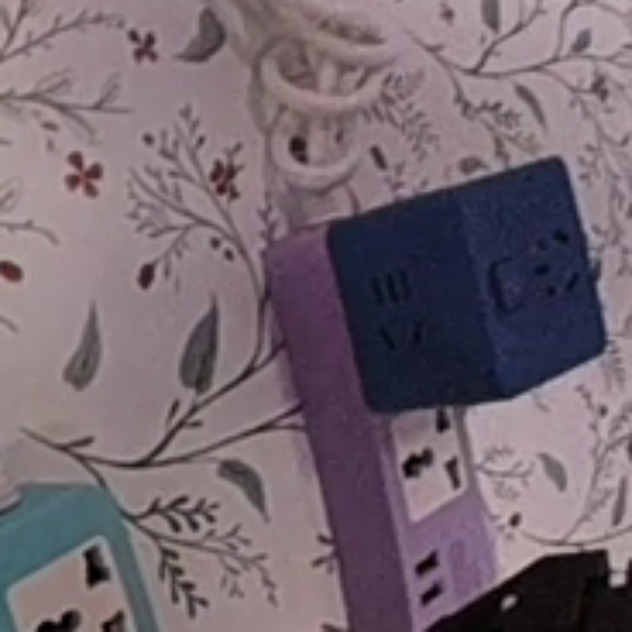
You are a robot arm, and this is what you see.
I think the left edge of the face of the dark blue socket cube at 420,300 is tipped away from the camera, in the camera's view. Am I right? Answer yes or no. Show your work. Normal (right, down, forward): [-0.70, 0.22, -0.68]
Result: Yes.
